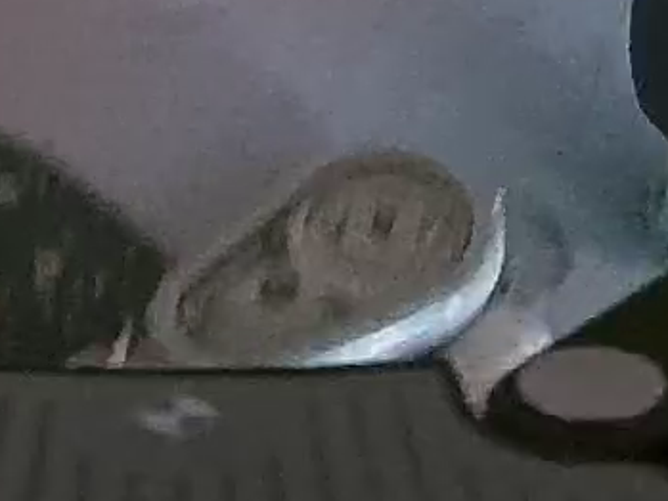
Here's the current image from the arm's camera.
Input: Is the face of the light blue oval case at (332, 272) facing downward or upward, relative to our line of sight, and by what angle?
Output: Up by 39°
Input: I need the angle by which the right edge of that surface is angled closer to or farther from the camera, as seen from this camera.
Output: Farther by 1°
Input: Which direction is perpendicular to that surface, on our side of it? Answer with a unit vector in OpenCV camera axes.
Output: (0.02, -0.64, -0.77)
